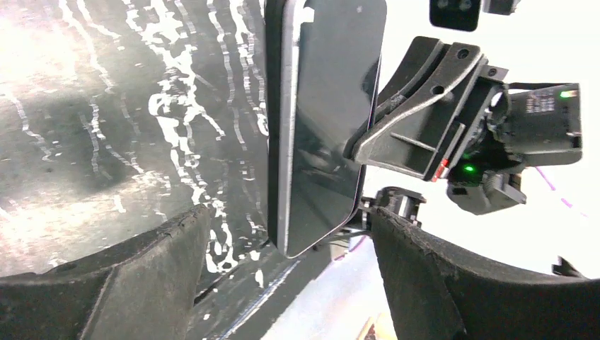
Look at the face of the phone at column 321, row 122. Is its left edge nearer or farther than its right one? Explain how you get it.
Normal (right, down, forward): (0.67, 0.38, -0.64)
Result: nearer

